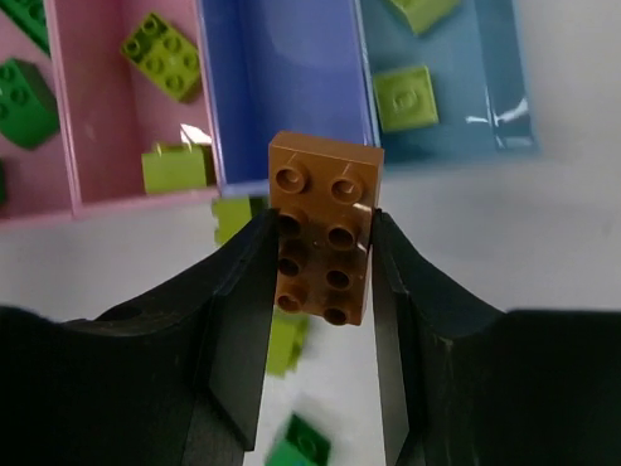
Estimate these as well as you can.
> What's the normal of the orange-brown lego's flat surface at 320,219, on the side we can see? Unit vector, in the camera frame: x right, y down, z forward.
x=-0.22, y=0.56, z=-0.80
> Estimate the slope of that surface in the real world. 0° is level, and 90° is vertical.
27°
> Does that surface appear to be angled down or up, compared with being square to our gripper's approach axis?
up
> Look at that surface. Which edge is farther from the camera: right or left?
the left edge
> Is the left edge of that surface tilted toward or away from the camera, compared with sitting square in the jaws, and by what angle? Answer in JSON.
{"direction": "away", "degrees": 9}
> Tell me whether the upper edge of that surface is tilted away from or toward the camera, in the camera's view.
toward
